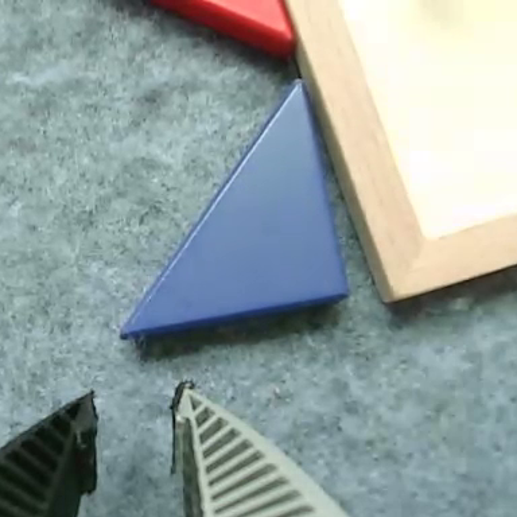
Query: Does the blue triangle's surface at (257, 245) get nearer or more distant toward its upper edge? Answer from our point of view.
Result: more distant
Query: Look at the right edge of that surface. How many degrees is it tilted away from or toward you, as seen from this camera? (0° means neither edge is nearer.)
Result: 4 deg away
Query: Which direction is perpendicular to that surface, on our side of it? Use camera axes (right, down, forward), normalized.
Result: [0.07, -0.20, -0.98]
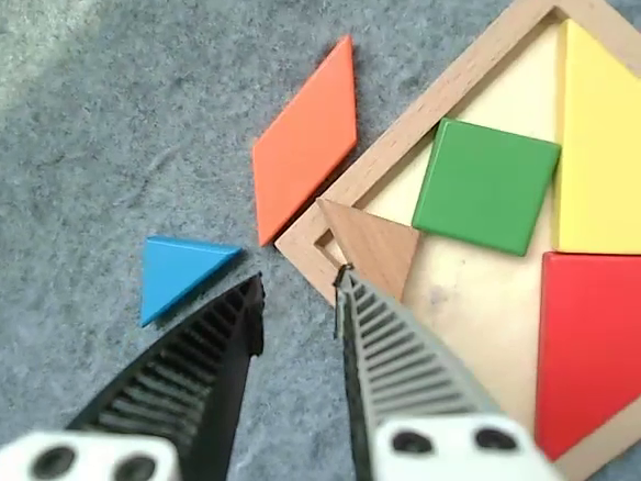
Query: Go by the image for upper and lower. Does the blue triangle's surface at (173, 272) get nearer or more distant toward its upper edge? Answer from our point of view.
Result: nearer
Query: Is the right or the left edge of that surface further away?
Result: left
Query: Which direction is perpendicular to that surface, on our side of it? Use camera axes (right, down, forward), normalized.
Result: [-0.13, 0.13, -0.98]
